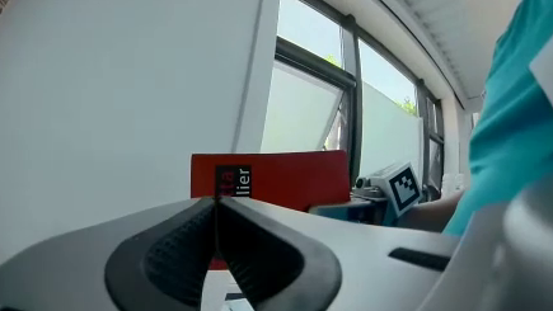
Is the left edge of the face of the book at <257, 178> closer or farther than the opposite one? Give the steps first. Normal (right, down, forward): x=0.34, y=-0.06, z=-0.94
Result: closer
